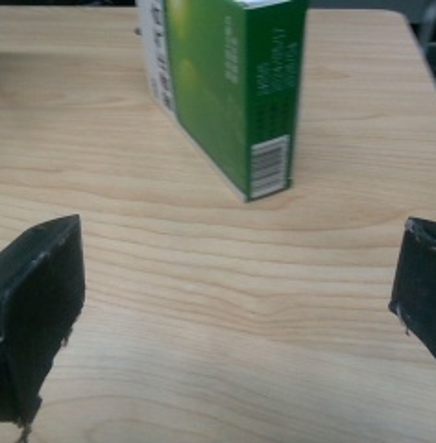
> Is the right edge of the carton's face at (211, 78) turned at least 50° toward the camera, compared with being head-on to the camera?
yes
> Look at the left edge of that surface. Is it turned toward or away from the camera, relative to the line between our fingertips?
away from the camera
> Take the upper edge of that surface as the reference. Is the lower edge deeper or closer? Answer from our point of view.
deeper
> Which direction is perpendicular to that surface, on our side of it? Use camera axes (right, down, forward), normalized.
[-0.89, 0.33, -0.32]
